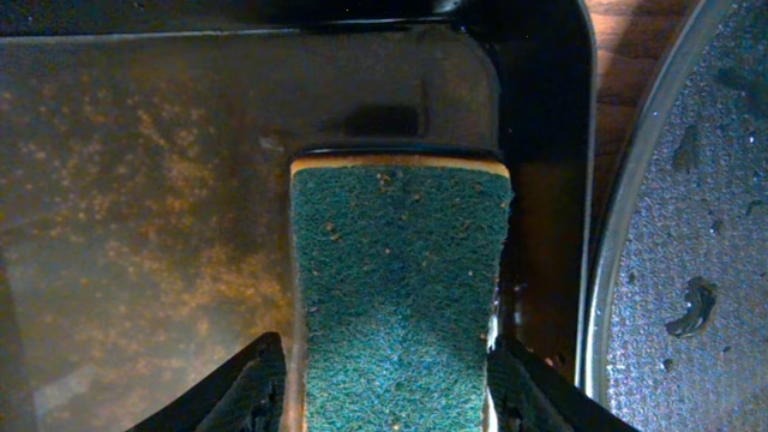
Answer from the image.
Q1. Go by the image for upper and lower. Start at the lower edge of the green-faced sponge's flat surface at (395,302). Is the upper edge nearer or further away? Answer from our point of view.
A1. Nearer

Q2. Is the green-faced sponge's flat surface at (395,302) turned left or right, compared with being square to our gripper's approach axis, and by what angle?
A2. 1 deg right

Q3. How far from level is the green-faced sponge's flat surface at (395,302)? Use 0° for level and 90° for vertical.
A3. 4 deg

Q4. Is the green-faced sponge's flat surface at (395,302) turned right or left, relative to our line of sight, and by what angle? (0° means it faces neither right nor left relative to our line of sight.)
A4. 2 deg right

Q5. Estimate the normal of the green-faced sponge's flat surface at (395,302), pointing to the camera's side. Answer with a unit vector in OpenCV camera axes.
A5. [0.01, 0.15, -0.99]

